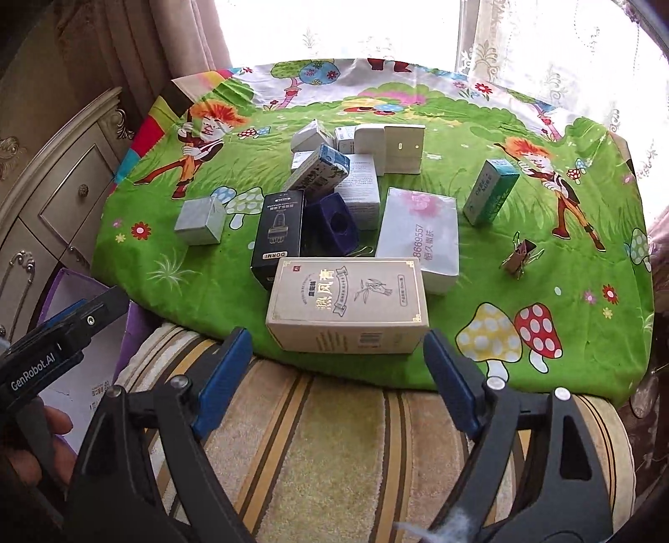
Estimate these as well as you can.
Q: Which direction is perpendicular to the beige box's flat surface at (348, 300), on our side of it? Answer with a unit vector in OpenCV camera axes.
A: [-0.07, -0.58, -0.81]
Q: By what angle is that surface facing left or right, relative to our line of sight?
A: Left by 2 deg.
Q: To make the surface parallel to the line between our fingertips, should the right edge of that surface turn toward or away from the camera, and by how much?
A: Turn it away from the camera by 4 deg.
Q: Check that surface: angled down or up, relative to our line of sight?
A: Up.
